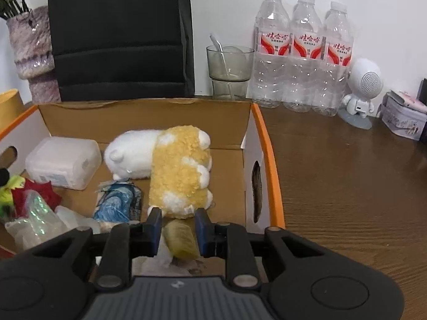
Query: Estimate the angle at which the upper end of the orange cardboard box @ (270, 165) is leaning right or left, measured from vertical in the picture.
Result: 10 degrees left
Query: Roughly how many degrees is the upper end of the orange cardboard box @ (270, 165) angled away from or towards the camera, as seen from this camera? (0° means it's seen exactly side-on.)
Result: 55 degrees away from the camera
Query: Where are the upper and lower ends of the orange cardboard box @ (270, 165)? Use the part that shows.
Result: (256, 102) and (279, 229)
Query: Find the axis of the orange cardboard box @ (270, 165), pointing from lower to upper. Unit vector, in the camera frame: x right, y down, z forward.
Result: x=0.07, y=-0.62, z=0.78
